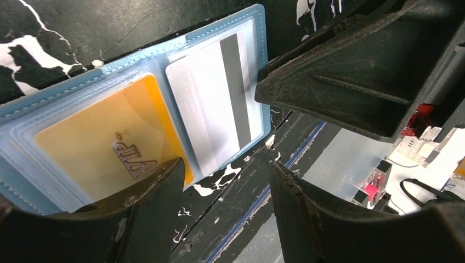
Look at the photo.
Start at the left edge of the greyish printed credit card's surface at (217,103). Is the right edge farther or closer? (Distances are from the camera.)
Farther.

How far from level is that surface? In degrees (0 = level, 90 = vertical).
1 deg.

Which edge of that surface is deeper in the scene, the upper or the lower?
Lower.

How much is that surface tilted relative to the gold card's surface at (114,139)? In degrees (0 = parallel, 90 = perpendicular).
0 deg.

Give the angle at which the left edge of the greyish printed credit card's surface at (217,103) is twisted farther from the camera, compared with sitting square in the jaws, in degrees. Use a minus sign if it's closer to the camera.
-38

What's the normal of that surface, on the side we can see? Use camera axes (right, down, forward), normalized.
x=0.62, y=0.44, z=-0.65

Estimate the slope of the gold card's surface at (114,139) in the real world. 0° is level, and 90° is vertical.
1 deg.

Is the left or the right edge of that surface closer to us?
Left.

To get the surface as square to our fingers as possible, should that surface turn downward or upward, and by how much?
Turn it down by 16 deg.

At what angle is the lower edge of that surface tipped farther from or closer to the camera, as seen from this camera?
Farther by 29 deg.

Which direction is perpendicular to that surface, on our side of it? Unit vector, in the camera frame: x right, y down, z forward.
x=0.63, y=0.43, z=-0.65

